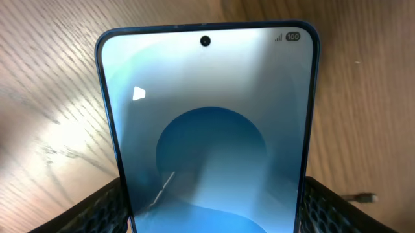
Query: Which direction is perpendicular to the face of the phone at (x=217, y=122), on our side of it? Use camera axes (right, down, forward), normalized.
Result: (-0.03, 0.32, -0.95)
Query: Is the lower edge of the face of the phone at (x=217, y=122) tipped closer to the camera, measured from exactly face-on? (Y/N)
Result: N
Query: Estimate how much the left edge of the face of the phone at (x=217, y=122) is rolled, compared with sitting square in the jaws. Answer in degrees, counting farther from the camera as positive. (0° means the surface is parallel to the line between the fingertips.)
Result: 1
